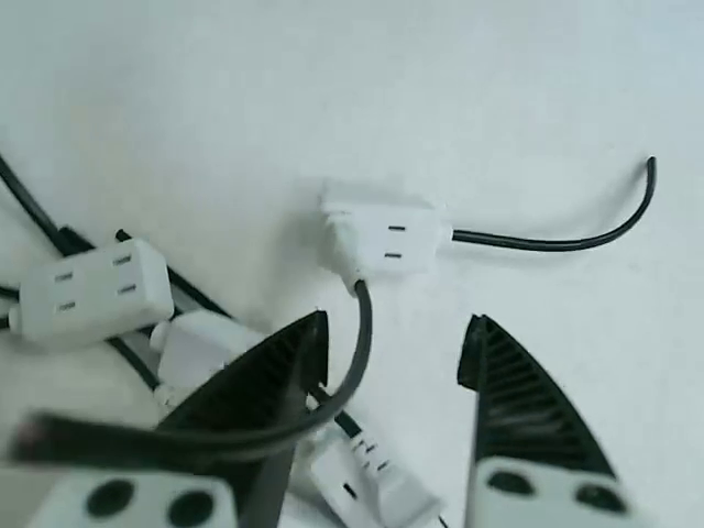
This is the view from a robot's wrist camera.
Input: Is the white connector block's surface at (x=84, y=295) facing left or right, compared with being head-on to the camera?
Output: Left.
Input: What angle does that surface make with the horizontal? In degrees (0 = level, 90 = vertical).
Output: 13 degrees.
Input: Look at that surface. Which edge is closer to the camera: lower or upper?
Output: The lower edge.
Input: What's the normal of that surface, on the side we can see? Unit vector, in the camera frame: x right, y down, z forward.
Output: x=-0.12, y=-0.26, z=-0.96
